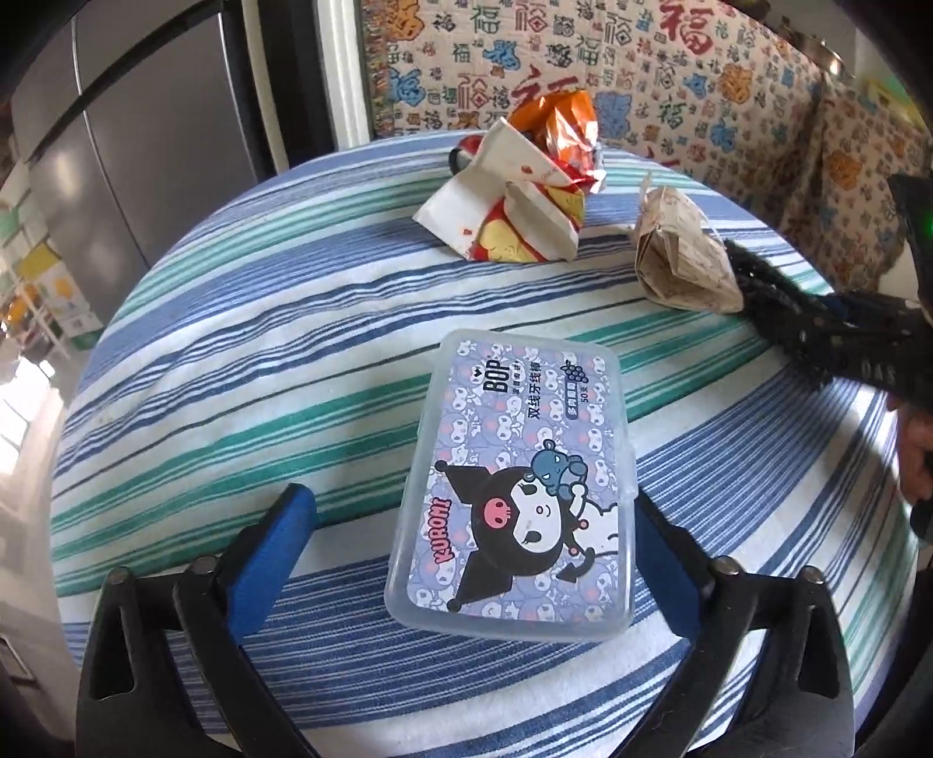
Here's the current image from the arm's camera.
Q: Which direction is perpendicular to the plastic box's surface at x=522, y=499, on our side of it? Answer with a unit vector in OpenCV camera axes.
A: (0.01, -0.60, -0.80)
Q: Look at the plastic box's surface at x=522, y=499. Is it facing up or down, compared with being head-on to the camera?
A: Up
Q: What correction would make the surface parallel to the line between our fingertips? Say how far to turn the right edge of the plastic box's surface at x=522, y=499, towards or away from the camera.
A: Turn it away from the camera by 1°
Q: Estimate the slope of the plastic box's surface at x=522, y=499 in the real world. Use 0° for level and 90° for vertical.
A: 0°
